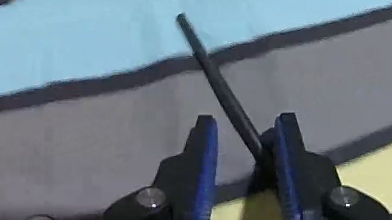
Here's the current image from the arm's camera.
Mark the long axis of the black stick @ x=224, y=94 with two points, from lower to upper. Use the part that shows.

x=271, y=173 and x=178, y=14

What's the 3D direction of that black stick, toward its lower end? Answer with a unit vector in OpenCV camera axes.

(0.45, 0.84, -0.31)

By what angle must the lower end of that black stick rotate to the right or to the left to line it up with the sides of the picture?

Turn it 30° to the left

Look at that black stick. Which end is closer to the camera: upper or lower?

The lower end

